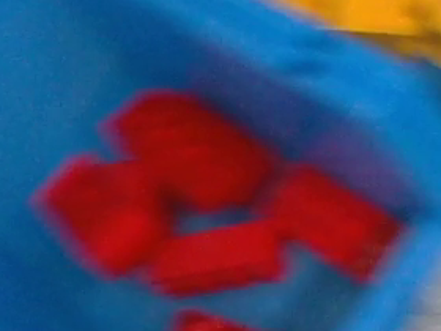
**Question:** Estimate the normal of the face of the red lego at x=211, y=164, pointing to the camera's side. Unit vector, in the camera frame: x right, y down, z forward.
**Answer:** x=-0.10, y=-0.45, z=-0.89

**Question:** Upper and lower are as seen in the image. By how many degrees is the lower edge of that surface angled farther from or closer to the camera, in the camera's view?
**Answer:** Closer by 27 degrees

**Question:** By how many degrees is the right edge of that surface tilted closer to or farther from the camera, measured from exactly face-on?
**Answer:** Closer by 7 degrees

